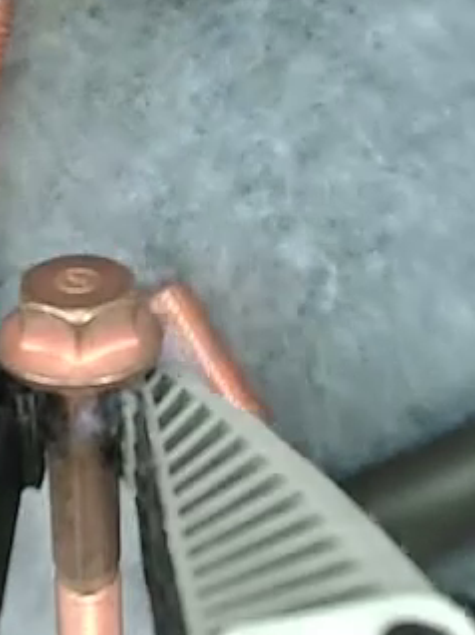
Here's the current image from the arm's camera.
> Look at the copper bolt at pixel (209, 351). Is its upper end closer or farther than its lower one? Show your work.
Ends: upper (164, 285); lower (257, 420)
Axis, lower to upper (right, down, forward): [-0.52, -0.78, -0.35]
Result: Closer
